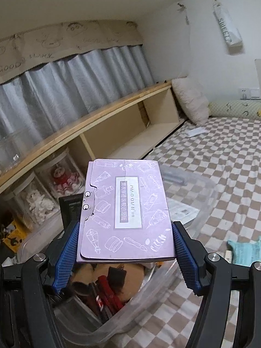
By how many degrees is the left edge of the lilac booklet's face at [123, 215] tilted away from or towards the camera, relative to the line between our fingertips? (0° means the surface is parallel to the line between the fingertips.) away from the camera by 1 deg
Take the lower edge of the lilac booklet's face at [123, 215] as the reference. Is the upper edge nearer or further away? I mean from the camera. further away
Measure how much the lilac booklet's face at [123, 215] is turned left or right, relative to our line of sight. left by 2 deg
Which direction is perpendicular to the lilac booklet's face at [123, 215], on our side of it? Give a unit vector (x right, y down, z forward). (0.01, -0.66, -0.75)
